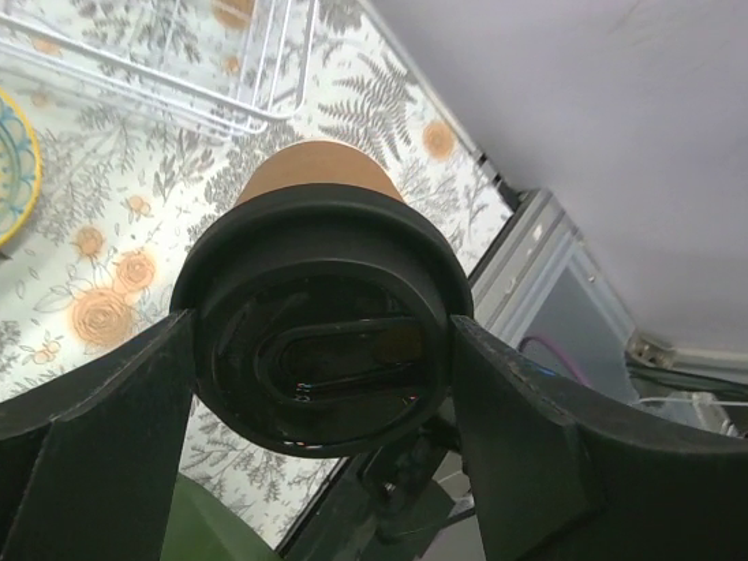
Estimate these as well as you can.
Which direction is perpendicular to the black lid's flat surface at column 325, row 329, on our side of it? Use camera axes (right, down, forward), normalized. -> x=0.12, y=0.49, z=-0.86
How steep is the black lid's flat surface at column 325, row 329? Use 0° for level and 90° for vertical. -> 40 degrees
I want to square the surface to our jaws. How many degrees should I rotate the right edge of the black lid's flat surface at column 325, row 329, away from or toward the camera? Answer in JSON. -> {"turn": "toward", "degrees": 3}
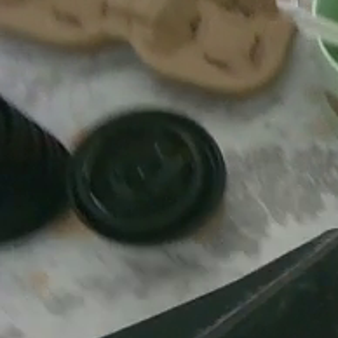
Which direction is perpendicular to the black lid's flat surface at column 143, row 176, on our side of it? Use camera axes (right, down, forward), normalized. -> x=-0.23, y=-0.23, z=-0.95
